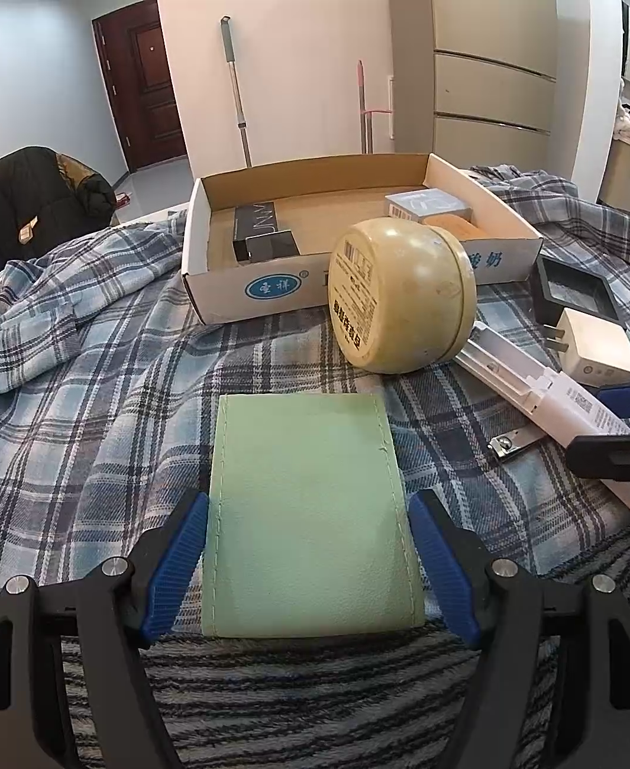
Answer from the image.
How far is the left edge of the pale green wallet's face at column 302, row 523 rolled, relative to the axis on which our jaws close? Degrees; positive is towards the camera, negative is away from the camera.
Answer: 2
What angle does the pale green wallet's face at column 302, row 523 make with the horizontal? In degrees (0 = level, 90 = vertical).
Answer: 8 degrees
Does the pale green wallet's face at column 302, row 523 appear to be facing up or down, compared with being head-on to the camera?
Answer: up
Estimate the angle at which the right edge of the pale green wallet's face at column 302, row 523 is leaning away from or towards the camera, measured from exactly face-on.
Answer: 2 degrees away from the camera
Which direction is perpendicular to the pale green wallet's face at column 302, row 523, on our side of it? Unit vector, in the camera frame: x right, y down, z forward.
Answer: x=0.07, y=-0.68, z=-0.73
